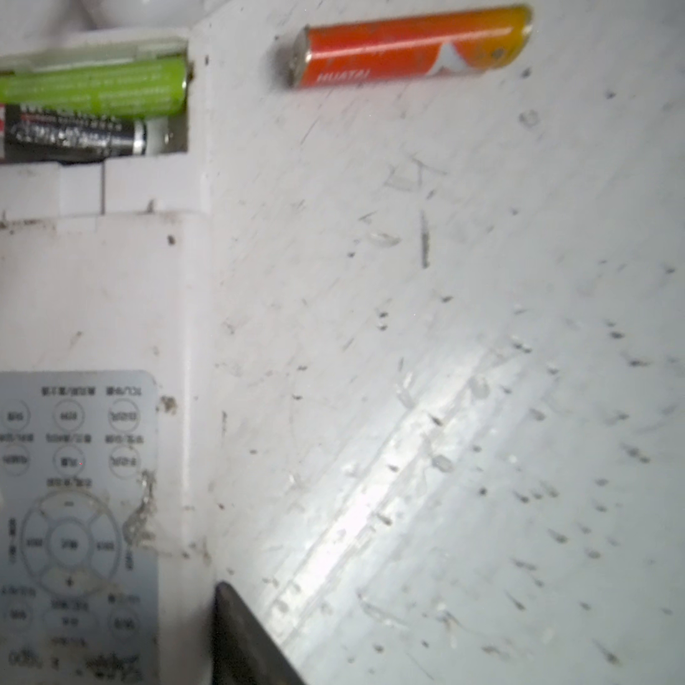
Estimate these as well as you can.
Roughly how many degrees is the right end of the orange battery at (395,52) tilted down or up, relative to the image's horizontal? 4 degrees up
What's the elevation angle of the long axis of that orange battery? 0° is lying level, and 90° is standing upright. 2 degrees
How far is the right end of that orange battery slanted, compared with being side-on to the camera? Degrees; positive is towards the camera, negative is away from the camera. -26
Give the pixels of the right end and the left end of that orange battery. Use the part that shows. (526,42) and (290,59)
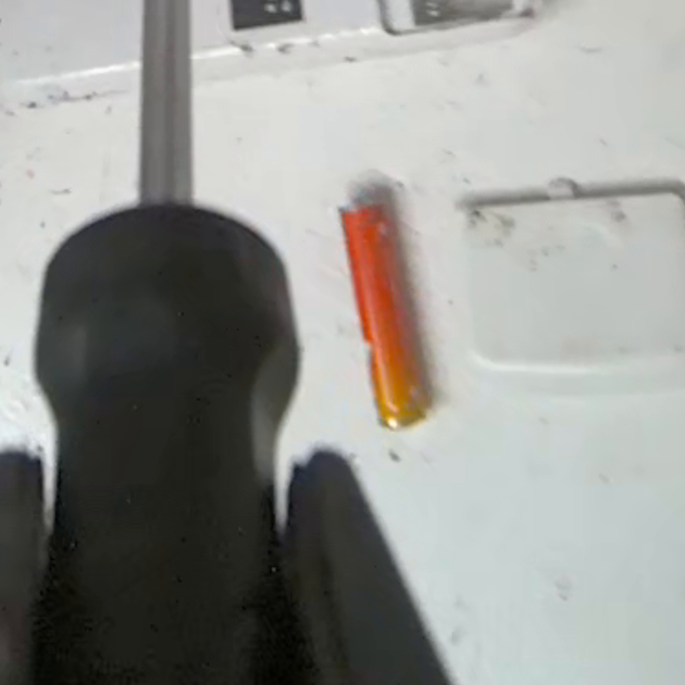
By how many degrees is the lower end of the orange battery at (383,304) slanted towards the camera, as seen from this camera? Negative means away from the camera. -1
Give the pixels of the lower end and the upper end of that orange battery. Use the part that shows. (406,428) and (361,188)
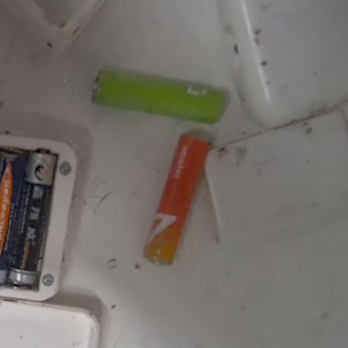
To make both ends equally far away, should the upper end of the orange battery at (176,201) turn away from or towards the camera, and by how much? Turn it 7 degrees towards the camera
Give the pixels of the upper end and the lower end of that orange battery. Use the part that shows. (198,134) and (156,263)
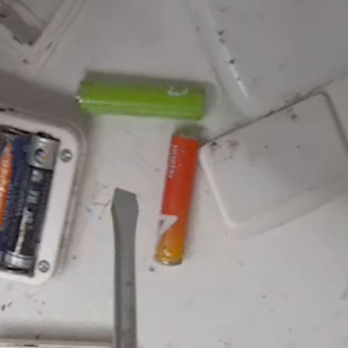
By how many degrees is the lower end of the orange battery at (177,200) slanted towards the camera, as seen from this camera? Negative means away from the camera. 0
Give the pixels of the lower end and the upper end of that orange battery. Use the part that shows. (168,265) and (186,133)
